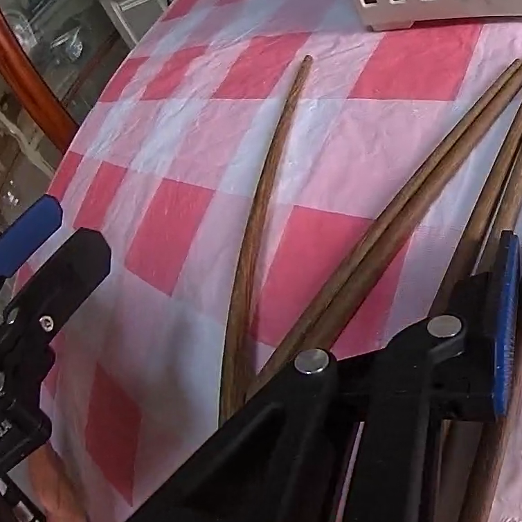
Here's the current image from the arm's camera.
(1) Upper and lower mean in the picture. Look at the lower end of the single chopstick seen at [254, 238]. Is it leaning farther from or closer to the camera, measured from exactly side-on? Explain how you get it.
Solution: Ends: lower [235, 427]; upper [308, 55]
Axis, upper to lower (right, down, forward): [-0.20, 0.91, -0.36]
Result: closer to the camera
